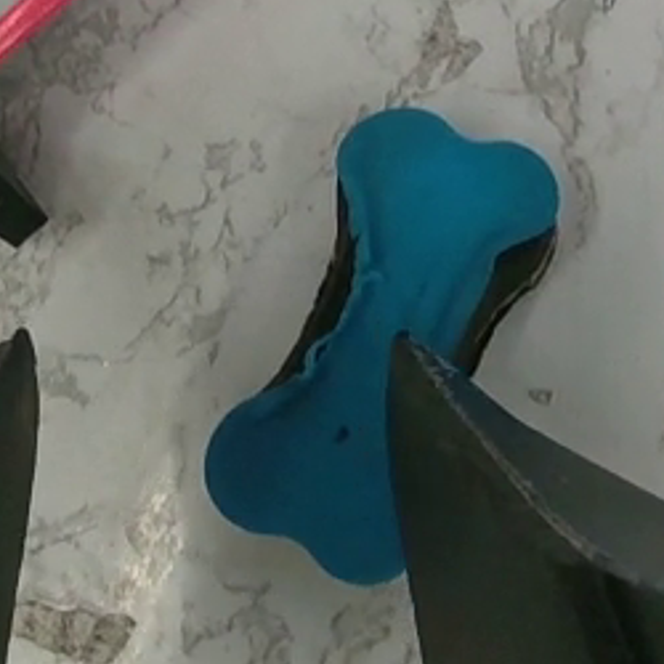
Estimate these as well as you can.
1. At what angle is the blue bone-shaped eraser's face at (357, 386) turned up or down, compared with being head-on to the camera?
3 degrees down
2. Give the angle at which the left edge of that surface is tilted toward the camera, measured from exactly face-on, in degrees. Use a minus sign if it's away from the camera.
-3
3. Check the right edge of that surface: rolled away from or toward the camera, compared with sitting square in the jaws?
Toward the camera
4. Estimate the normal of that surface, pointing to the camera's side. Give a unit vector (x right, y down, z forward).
(-0.08, 0.01, -1.00)
